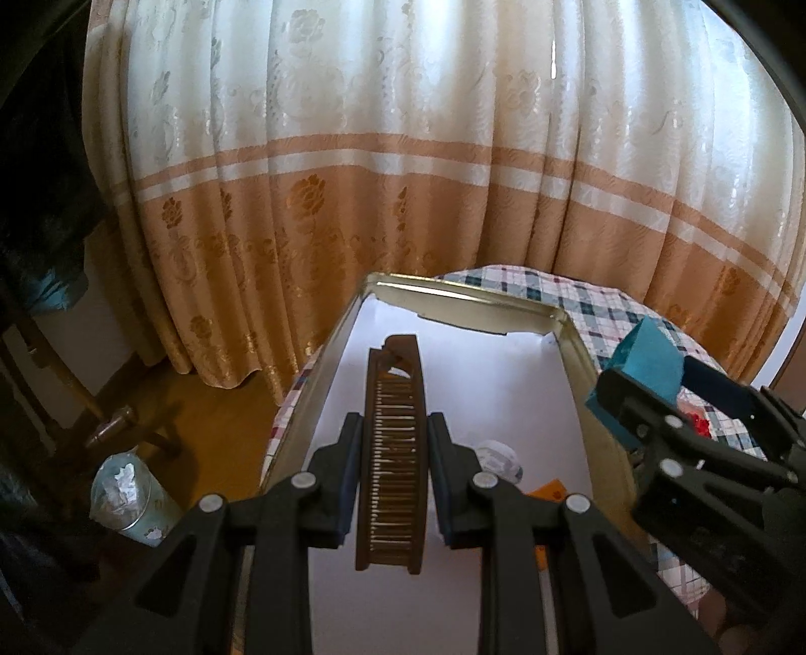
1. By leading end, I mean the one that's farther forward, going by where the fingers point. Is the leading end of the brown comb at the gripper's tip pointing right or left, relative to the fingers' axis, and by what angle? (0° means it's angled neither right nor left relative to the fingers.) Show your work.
Ends: upper (395, 334); lower (390, 573)
Axis, lower to upper (right, down, forward): [0.00, -0.74, 0.67]
Fingers: [-0.04, -0.21, 0.98]
Result: right by 2°
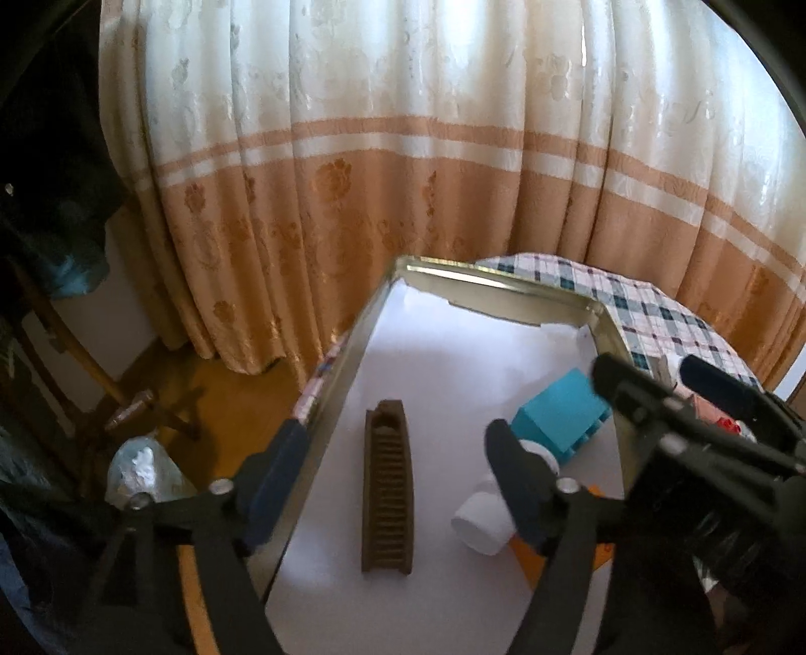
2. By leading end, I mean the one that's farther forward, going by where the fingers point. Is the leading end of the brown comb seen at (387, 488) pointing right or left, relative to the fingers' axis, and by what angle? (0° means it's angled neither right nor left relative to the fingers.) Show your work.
Ends: upper (384, 400); lower (391, 575)
Axis, lower to upper (right, down, forward): [-0.07, -0.63, 0.77]
Fingers: [-0.04, -0.21, 0.98]
Result: left by 3°
